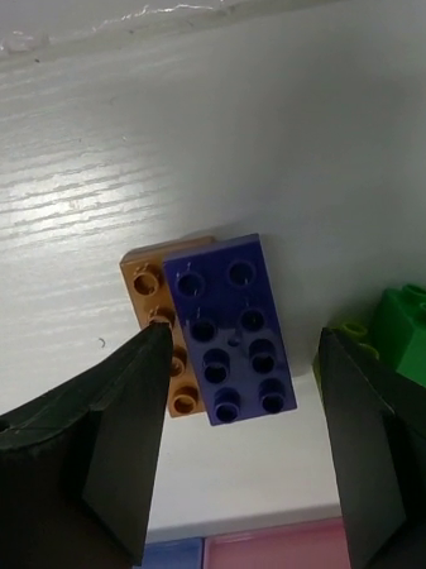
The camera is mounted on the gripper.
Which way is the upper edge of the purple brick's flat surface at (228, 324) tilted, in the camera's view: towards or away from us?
towards
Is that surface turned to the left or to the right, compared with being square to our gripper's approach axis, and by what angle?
right by 2 degrees
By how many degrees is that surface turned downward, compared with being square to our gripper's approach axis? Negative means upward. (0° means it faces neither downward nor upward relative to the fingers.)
-30
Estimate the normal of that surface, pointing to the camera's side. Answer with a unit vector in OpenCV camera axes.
x=-0.02, y=0.34, z=-0.94
